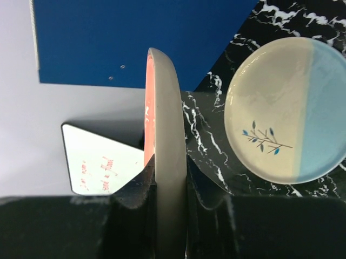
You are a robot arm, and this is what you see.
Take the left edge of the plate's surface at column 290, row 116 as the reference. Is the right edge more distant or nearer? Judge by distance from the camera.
nearer
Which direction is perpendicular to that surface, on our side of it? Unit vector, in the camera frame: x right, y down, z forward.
(-0.84, 0.03, -0.54)
